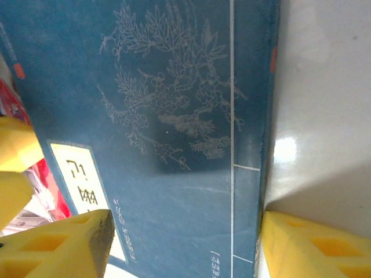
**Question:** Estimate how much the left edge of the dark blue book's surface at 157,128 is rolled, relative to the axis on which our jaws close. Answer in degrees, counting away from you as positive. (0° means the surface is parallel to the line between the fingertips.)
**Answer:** 27

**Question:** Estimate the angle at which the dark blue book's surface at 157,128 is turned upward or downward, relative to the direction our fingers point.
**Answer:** Down by 3 degrees

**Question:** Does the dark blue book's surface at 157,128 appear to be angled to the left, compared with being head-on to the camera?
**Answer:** Yes

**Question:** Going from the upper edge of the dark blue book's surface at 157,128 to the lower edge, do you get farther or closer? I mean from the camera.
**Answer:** Farther

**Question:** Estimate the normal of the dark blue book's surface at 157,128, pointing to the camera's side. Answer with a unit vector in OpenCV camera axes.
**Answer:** [-0.46, 0.44, -0.77]

